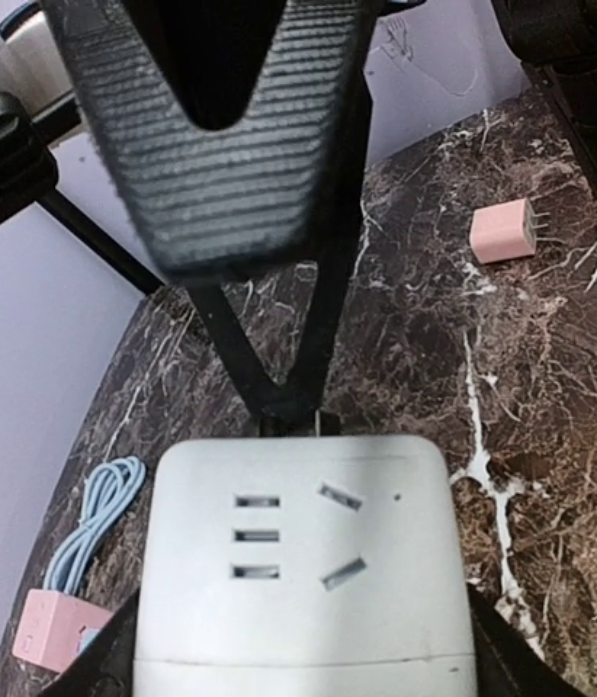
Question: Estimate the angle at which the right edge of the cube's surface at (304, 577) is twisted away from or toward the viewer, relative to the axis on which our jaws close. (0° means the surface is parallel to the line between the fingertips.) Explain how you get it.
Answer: Normal (right, down, forward): [-0.03, -0.63, -0.77]
Line between the fingertips: [1.00, -0.02, -0.02]
Result: 0°

